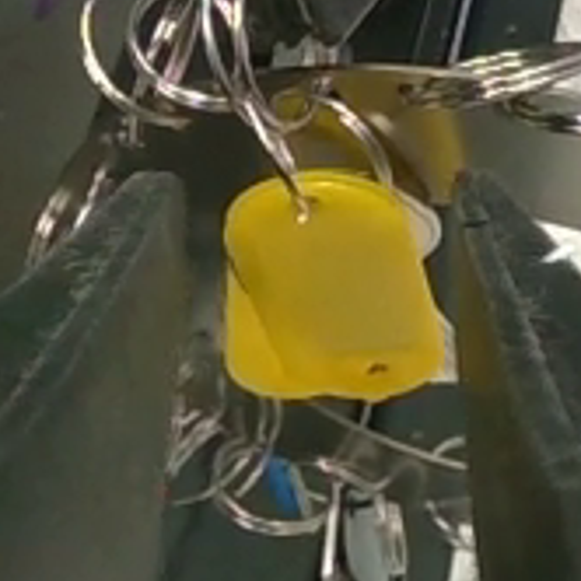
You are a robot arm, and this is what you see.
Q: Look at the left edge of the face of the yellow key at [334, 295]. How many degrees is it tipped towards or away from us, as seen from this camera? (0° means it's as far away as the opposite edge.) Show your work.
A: Normal (right, down, forward): x=-0.11, y=0.65, z=-0.75
Result: 6 degrees away from us.
